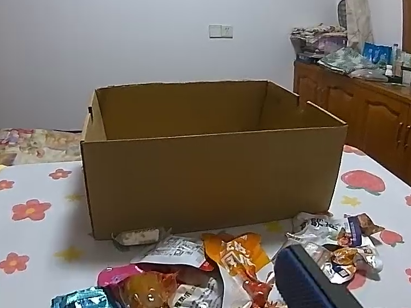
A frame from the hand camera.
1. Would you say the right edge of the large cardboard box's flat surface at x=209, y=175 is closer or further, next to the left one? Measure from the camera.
Further.
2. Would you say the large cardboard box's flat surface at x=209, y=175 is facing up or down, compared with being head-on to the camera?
Down.
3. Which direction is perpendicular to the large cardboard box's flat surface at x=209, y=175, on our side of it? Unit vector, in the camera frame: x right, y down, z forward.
[0.25, 0.45, -0.86]
